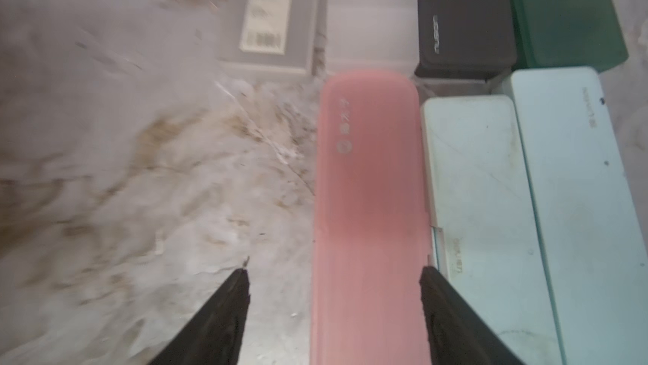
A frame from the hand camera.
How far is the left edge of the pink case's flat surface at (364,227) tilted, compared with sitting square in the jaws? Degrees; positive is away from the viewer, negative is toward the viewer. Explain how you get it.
Normal (right, down, forward): x=-0.01, y=-0.05, z=-1.00
Line between the fingertips: x=1.00, y=0.01, z=-0.05
Result: -2
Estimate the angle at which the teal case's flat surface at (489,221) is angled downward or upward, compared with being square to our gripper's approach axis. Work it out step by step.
Normal (right, down, forward): x=-0.06, y=-0.07, z=-1.00
Fingers: x=0.05, y=-0.59, z=0.81
Result: up by 40°
